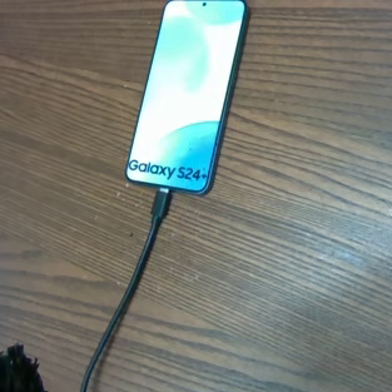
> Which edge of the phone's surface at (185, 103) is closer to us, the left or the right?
The right edge.
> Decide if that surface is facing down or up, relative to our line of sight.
Up.
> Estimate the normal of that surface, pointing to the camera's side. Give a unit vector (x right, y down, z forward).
(-0.41, -0.18, -0.90)
